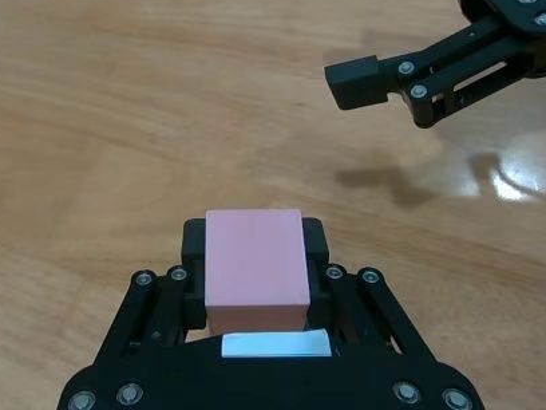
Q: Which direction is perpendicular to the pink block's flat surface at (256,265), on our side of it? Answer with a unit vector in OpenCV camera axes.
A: [0.05, -0.49, -0.87]
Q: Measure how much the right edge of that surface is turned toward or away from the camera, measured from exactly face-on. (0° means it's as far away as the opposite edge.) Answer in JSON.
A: {"direction": "away", "degrees": 2}
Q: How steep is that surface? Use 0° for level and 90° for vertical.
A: 8°
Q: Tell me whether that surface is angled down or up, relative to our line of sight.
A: up
